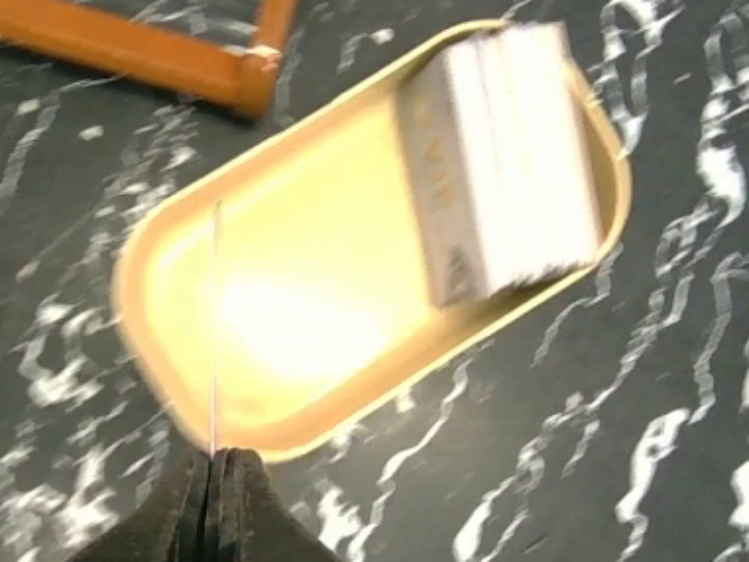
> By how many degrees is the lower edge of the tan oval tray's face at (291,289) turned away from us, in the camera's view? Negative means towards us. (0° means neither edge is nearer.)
-3
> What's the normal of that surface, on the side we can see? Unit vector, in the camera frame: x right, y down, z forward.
[0.23, -0.06, -0.97]
